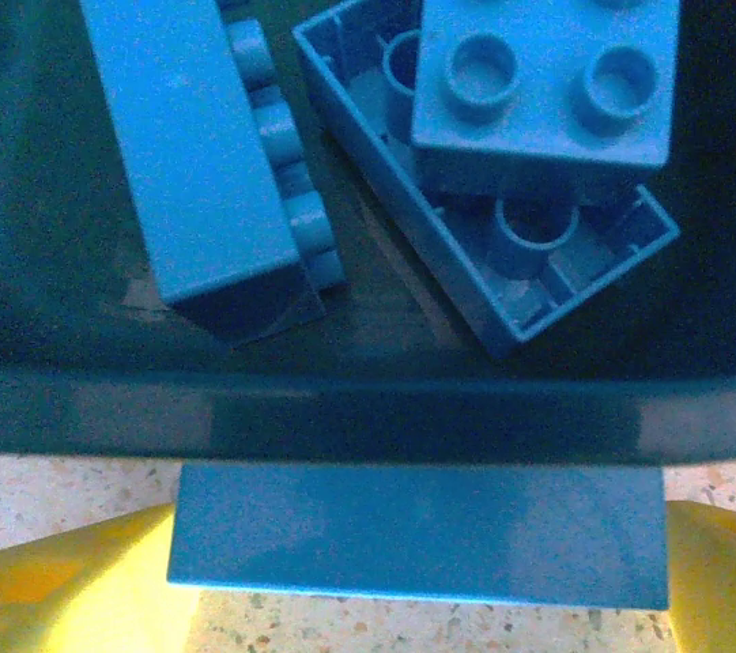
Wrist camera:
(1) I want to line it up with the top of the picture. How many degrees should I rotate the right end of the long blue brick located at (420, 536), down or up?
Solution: 0°
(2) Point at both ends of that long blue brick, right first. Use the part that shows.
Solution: (670, 537) and (171, 533)
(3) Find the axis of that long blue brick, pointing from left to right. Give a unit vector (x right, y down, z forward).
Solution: (0.99, 0.00, -0.10)
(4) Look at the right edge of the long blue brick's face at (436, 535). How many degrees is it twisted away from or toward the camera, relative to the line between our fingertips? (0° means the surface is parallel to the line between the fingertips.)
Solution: 0°
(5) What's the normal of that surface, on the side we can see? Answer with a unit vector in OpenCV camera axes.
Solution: (-0.10, -0.20, -0.98)
